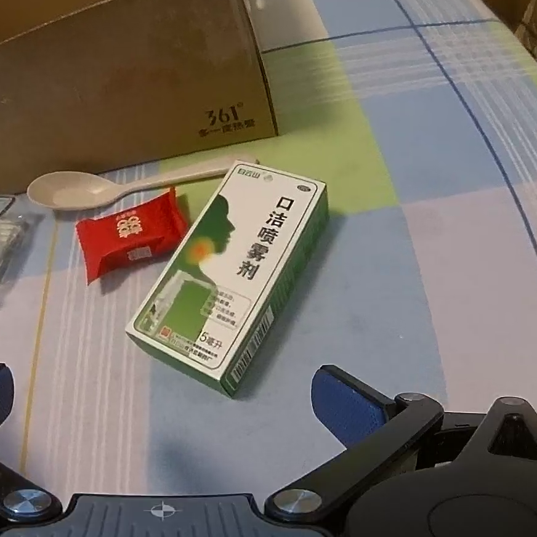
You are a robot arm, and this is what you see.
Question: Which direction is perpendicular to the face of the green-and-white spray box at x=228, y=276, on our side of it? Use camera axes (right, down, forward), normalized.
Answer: (-0.15, -0.49, -0.86)

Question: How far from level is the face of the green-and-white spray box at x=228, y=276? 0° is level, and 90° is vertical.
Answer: 2 deg.

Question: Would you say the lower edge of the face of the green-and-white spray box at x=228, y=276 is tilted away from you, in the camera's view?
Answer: No.

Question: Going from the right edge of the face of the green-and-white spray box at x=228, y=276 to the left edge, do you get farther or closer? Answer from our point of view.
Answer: Farther.

